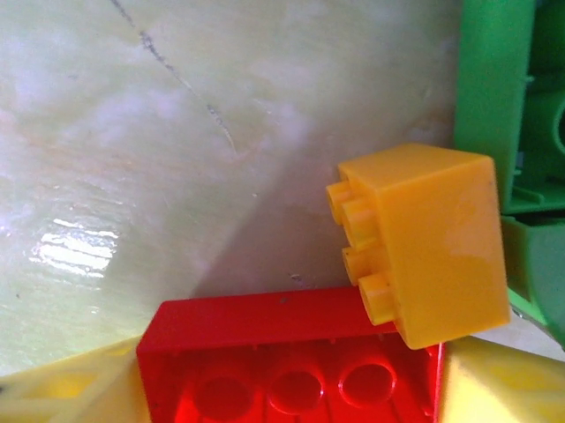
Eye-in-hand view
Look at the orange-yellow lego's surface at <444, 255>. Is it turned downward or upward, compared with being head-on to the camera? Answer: downward
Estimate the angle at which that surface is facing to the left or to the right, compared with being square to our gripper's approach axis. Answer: 2 degrees to the right
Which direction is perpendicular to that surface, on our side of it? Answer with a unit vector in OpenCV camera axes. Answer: [0.03, 0.25, -0.97]
